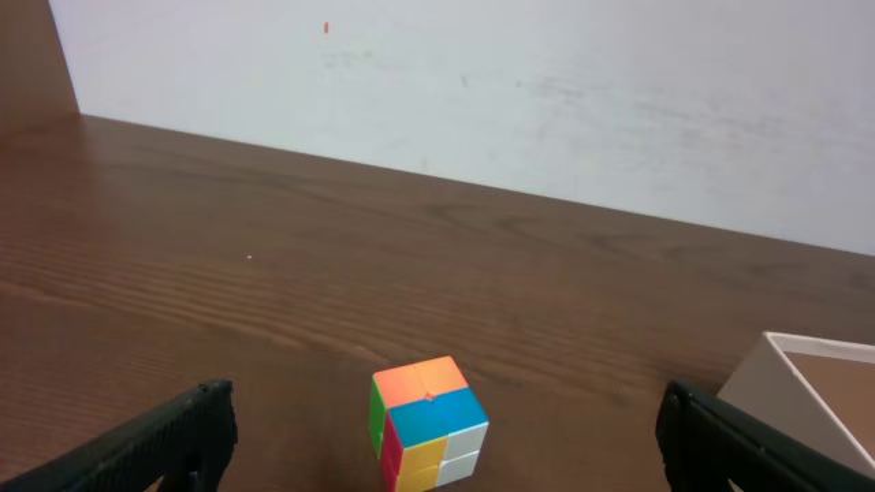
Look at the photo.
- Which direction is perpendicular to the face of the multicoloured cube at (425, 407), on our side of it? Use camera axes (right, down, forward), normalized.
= [0.14, -0.83, -0.54]
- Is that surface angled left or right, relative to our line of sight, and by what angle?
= right by 8 degrees
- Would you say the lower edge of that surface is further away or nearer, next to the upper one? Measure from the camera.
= nearer
